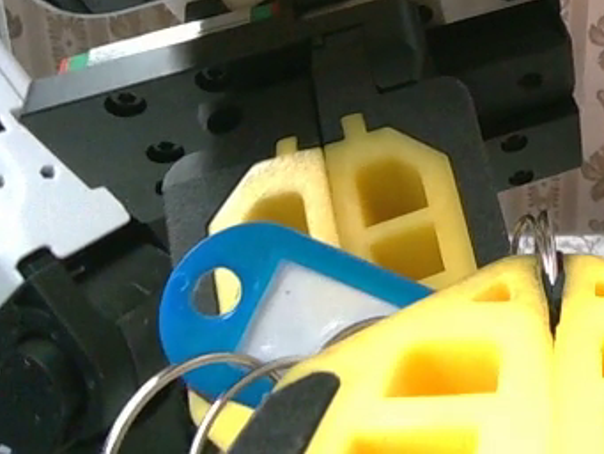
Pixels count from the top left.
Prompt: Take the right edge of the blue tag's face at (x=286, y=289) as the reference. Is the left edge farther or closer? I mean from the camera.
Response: farther

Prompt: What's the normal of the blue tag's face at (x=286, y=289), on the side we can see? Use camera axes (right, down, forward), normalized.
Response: x=-0.35, y=-0.08, z=-0.93

